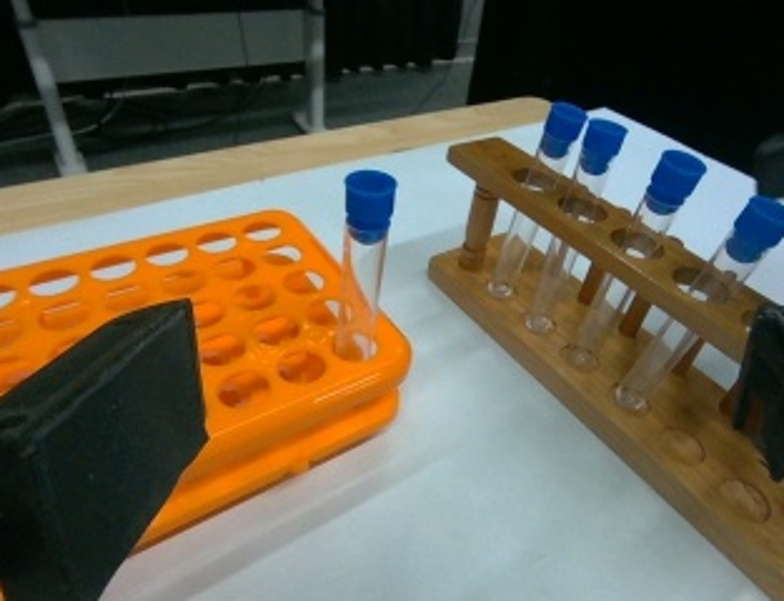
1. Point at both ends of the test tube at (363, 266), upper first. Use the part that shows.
(375, 171) and (351, 359)
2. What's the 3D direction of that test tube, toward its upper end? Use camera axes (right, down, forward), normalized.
[0.13, -0.74, -0.66]
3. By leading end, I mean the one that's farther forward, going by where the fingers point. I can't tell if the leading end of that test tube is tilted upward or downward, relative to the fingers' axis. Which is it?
Down.
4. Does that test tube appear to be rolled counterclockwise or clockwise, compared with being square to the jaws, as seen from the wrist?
CW.
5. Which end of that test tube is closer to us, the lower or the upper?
The upper end.
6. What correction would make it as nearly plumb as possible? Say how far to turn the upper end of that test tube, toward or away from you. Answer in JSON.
{"turn": "away", "degrees": 1}
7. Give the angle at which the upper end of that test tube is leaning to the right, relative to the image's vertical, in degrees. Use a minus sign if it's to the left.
7
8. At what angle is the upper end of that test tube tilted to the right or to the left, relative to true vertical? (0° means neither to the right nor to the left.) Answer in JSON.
{"direction": "right", "degrees": 3}
